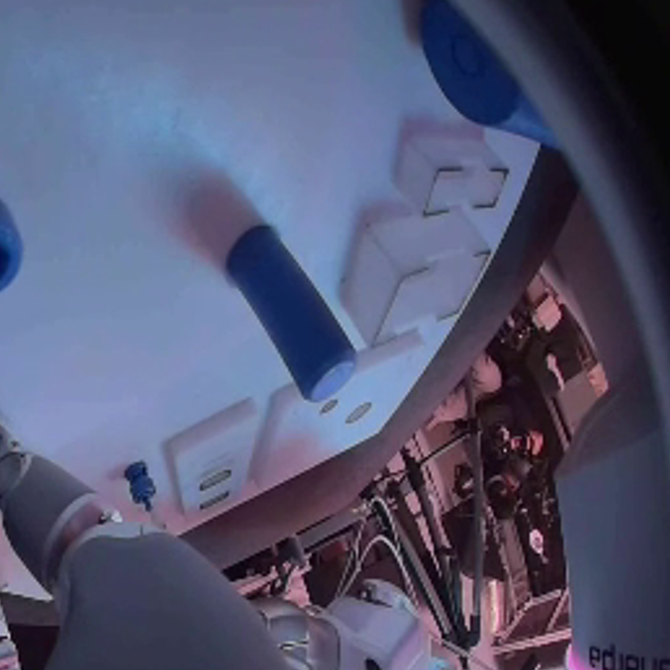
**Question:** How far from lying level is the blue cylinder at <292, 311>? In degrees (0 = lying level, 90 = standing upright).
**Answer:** 88°

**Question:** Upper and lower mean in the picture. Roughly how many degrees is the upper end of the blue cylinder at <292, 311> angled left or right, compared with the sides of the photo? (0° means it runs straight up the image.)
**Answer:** left by 32°

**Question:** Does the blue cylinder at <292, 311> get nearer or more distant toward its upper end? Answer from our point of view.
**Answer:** more distant

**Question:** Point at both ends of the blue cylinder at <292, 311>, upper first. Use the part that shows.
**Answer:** <240, 237> and <336, 391>

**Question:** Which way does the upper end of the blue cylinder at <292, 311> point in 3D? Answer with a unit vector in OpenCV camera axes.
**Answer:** [-0.55, -0.76, 0.35]

